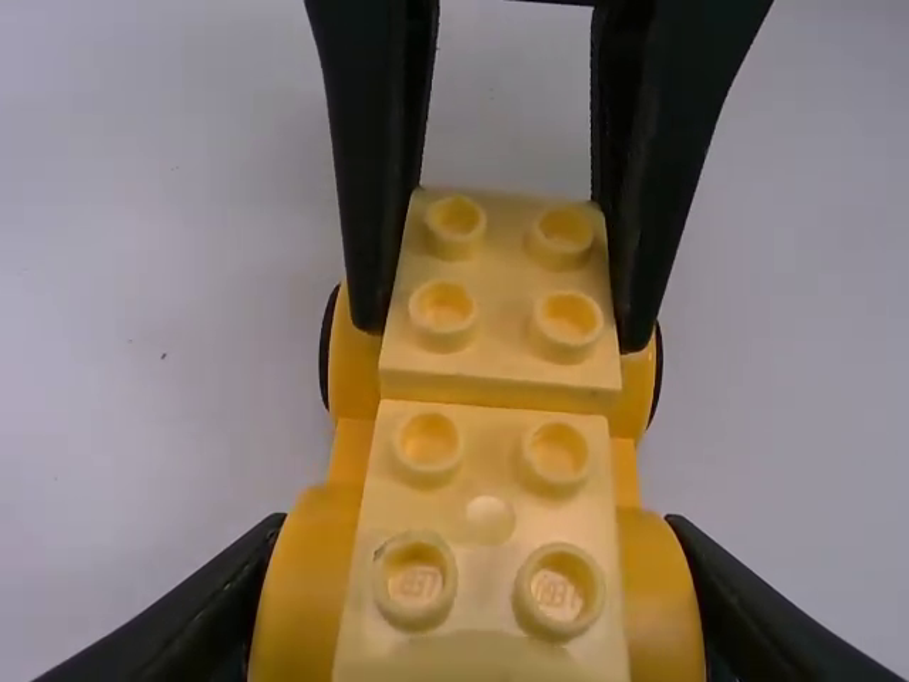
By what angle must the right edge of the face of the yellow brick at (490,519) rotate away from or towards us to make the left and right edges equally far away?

Turn it 6° towards us

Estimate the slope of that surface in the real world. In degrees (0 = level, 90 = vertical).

2°

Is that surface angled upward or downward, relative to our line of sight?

Upward

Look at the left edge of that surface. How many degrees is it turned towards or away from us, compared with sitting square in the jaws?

4° towards us

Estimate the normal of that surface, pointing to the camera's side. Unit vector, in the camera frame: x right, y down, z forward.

(0.05, -0.57, -0.82)

